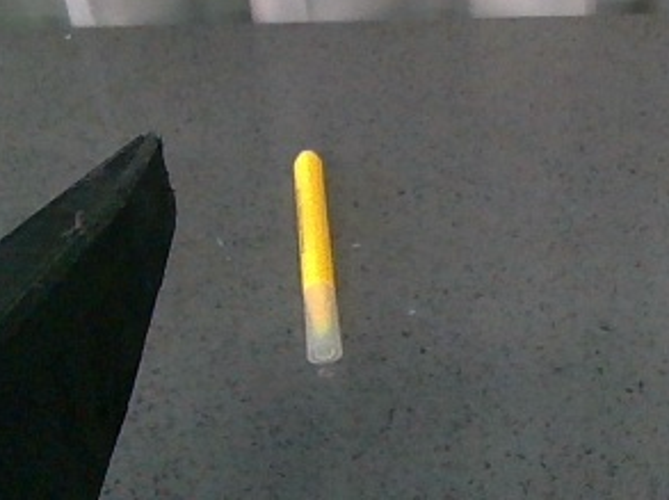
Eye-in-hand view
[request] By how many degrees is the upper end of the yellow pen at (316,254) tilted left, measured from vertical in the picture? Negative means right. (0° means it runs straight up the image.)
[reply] 6
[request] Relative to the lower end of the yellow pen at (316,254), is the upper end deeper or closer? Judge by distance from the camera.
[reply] Deeper
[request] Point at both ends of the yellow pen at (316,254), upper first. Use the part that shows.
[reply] (306,151) and (326,363)
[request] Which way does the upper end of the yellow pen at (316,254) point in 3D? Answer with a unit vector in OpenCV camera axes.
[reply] [-0.10, -0.75, 0.65]
